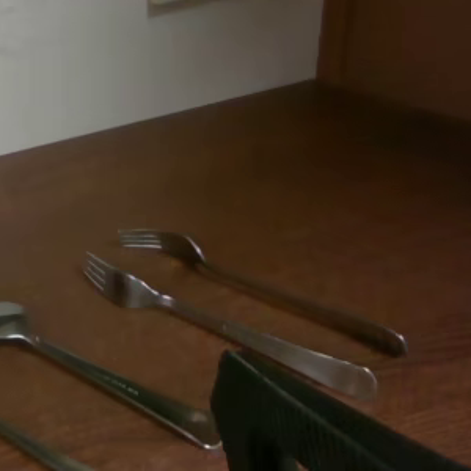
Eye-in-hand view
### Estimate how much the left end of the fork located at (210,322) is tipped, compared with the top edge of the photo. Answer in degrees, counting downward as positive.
-22

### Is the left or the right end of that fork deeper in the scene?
Left

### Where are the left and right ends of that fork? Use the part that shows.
(81,270) and (376,391)

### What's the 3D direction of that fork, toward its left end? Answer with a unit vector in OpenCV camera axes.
[-0.92, -0.27, 0.30]

